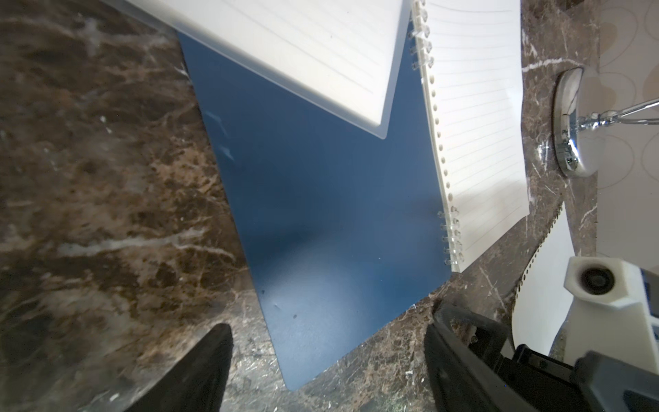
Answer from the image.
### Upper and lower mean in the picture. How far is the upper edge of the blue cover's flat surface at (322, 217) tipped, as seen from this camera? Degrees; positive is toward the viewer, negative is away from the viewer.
5

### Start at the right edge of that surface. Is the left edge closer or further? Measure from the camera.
closer

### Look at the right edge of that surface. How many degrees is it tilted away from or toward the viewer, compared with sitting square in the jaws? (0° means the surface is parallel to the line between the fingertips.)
29 degrees away from the viewer

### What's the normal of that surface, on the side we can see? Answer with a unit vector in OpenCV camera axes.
(0.50, 0.04, -0.87)

